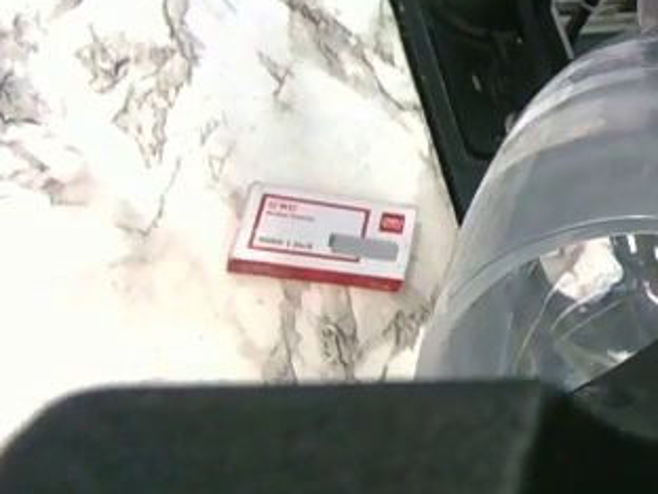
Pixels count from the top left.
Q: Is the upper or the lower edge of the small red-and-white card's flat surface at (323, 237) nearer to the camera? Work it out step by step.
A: Normal (right, down, forward): x=0.08, y=-0.38, z=-0.92
Result: Lower
